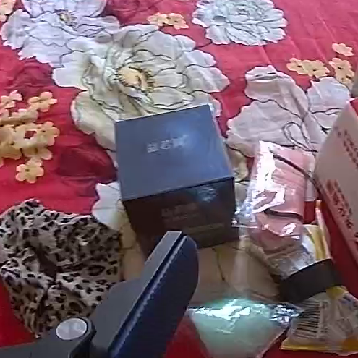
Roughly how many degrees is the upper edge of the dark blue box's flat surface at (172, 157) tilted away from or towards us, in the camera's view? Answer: 42 degrees away from us
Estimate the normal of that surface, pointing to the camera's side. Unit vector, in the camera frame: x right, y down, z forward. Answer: [-0.13, -0.63, -0.77]
